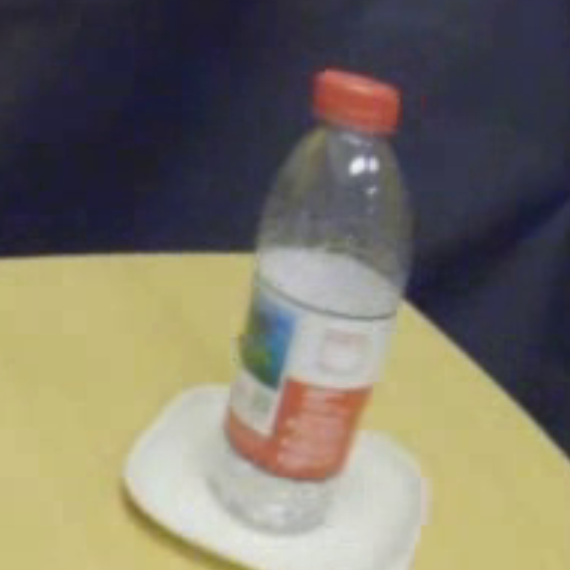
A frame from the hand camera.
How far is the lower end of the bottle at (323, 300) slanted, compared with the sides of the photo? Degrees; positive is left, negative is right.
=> 12
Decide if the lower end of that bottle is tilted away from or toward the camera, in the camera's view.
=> Away.
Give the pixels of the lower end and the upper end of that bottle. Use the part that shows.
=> (258, 527) and (354, 74)
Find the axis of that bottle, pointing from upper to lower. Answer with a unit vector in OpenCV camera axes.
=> (-0.22, 0.94, 0.26)
